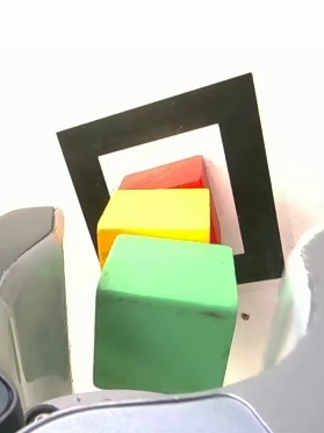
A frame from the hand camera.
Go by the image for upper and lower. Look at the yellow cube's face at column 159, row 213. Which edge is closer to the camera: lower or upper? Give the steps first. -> Normal (right, down, forward): [-0.06, -0.90, -0.43]
Result: lower
